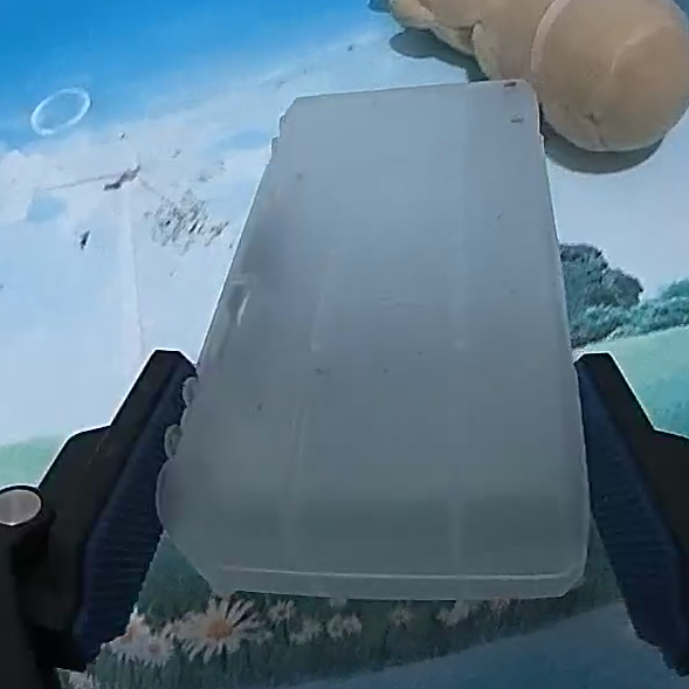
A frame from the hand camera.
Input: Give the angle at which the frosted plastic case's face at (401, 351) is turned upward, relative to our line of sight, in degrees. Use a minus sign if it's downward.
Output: 34
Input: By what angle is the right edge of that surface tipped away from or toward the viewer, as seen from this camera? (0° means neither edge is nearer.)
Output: 0 degrees
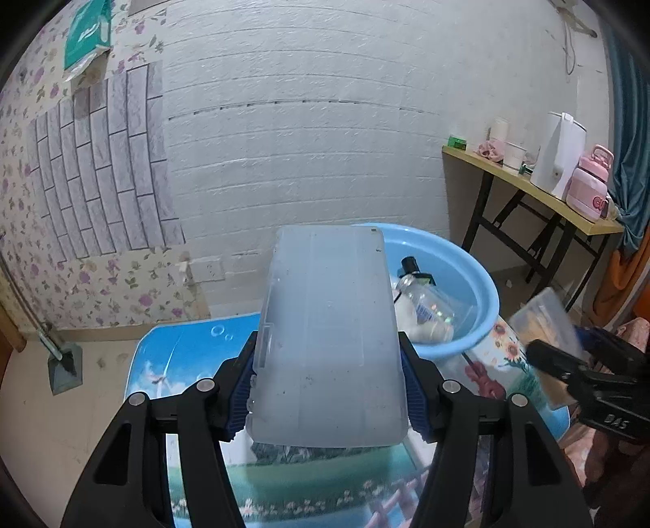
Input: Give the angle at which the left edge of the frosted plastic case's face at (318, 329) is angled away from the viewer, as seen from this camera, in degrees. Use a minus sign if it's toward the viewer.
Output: -3
